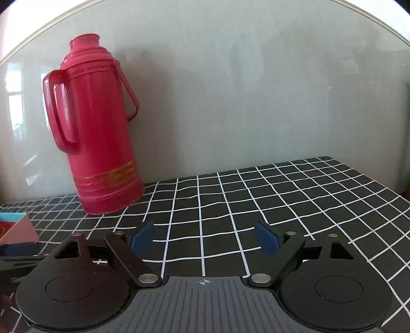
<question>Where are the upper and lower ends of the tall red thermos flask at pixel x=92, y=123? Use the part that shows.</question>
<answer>x=81, y=35 and x=118, y=209</answer>
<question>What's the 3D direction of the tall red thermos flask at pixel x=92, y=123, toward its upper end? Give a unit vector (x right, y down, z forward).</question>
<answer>x=-0.13, y=-0.93, z=-0.33</answer>
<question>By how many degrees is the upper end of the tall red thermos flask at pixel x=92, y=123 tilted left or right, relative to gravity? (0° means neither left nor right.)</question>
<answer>1° left</answer>
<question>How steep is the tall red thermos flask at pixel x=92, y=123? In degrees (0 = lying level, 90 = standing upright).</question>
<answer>89°</answer>
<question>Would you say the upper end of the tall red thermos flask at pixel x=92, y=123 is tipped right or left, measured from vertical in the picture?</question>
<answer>left</answer>
